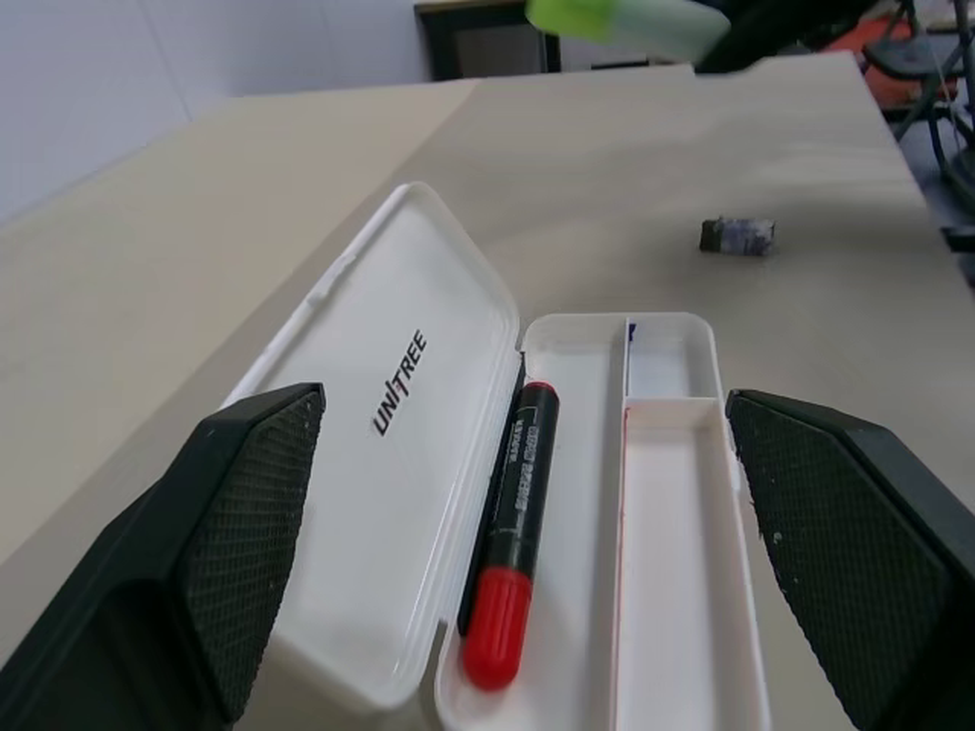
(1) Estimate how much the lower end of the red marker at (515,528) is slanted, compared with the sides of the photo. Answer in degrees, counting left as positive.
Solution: 11
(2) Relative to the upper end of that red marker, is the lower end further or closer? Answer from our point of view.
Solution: closer
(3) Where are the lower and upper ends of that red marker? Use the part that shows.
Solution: (485,690) and (543,383)
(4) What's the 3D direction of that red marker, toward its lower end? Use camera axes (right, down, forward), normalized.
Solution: (-0.19, 0.68, -0.70)
